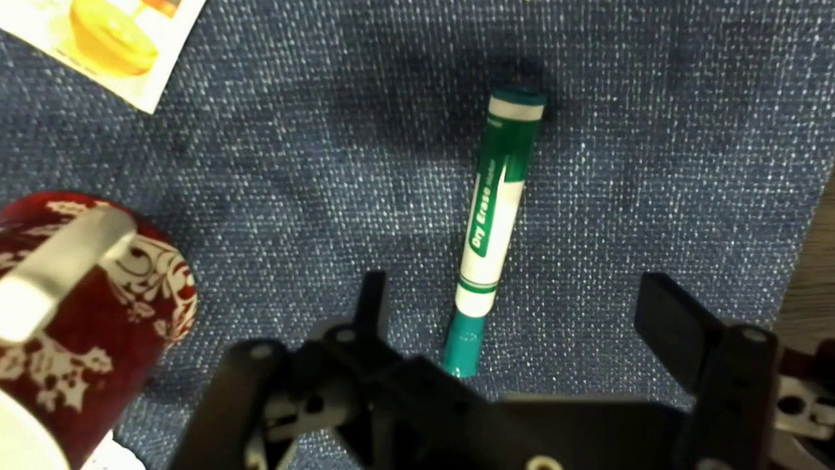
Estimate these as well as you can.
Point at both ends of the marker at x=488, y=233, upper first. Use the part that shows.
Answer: x=520, y=88 and x=457, y=376
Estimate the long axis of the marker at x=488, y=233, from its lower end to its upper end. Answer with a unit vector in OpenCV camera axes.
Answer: (0.11, -0.85, -0.51)
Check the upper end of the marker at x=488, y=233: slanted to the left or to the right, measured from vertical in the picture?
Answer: to the right
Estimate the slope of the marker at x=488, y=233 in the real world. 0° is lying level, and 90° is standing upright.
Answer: 3 deg
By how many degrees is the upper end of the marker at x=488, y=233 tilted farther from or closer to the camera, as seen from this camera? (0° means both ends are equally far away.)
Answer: closer to the camera by 32 deg
